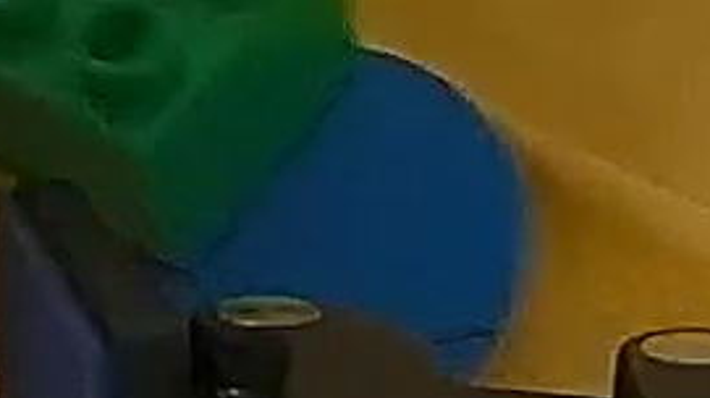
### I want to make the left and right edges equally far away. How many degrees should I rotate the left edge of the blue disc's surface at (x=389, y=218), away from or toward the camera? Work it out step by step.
Normal (right, down, forward): (0.15, -0.40, -0.90)
Result: turn it away from the camera by 10°

